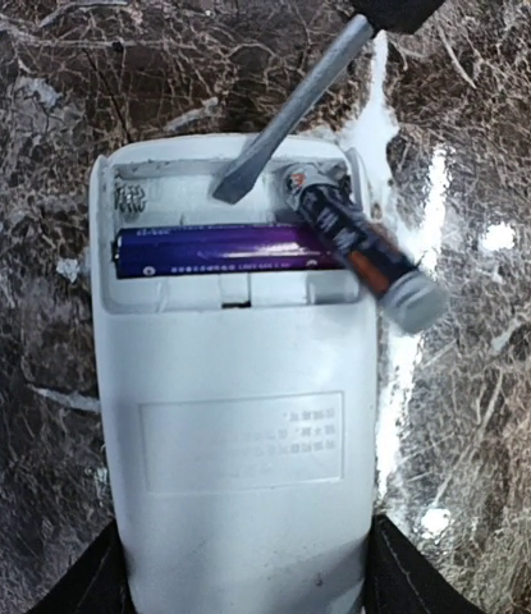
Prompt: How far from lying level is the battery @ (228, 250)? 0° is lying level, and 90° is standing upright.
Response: 7 deg.

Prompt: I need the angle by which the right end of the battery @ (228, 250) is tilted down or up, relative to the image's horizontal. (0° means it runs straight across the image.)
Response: Up by 2 deg.

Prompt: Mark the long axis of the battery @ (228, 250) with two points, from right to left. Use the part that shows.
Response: (342, 248) and (114, 254)

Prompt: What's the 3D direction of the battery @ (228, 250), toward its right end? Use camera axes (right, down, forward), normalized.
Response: (0.99, -0.04, 0.13)

